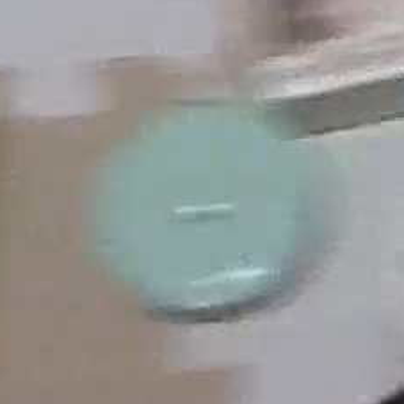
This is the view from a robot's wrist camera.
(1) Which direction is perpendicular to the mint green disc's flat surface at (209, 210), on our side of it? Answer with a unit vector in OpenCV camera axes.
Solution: [-0.17, -0.33, -0.93]
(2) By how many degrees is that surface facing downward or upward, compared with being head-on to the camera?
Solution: up by 19°
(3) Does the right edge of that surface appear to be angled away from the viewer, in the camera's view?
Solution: no
